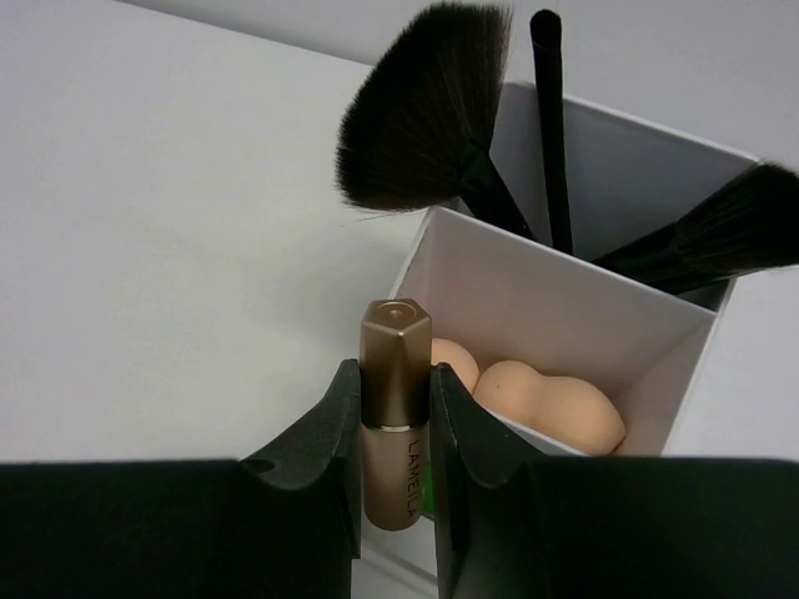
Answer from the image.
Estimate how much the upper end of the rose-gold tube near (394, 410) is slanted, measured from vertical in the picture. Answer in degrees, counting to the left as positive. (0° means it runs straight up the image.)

0

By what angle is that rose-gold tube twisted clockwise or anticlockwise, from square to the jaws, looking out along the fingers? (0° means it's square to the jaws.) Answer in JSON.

{"direction": "clockwise", "degrees": 1}

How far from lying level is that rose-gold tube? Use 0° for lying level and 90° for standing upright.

51 degrees

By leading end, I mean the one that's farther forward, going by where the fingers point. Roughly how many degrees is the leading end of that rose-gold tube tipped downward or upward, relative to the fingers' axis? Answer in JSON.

{"direction": "up", "degrees": 59}

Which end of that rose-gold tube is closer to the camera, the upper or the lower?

upper

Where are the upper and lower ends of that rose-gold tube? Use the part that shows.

(395, 299) and (394, 529)

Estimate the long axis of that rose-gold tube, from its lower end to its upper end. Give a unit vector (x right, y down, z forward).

(0.01, -0.95, -0.30)

